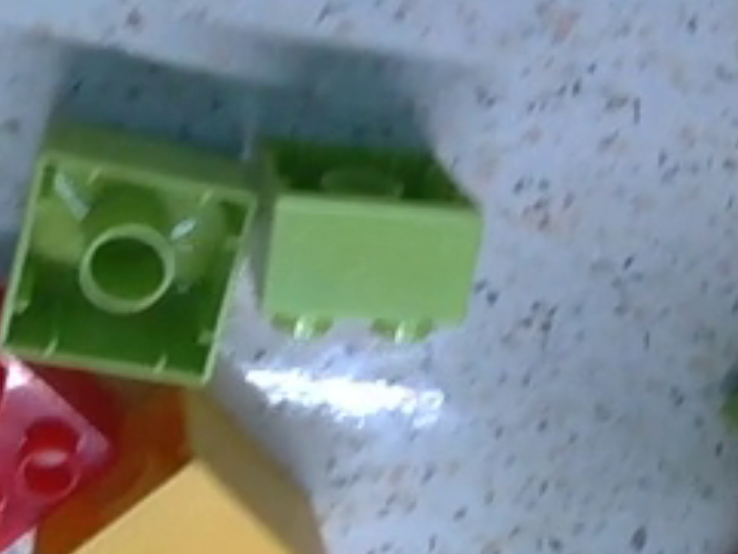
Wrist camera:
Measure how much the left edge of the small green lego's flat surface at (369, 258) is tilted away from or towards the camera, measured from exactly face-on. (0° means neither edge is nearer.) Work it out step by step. Normal (right, down, forward): x=0.17, y=0.41, z=-0.90
Result: 11° towards the camera
